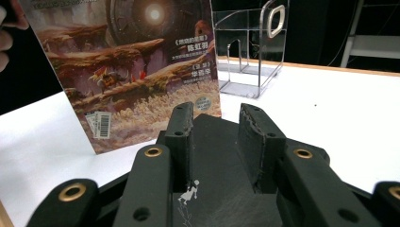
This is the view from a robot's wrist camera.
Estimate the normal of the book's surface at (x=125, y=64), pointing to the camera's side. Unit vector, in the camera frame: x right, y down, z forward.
[0.27, 0.43, -0.86]
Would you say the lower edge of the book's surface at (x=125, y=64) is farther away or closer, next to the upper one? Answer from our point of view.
Farther away.
